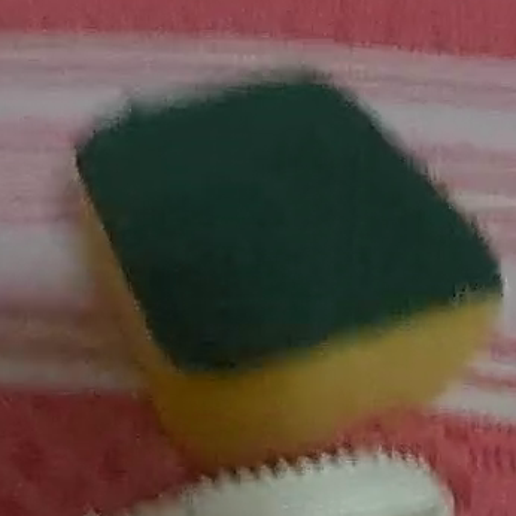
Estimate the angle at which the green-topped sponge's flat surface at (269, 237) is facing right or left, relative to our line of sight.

Left by 8°.

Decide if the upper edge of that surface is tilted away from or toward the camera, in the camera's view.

Away.

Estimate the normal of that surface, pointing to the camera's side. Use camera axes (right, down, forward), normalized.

(-0.11, -0.66, -0.75)

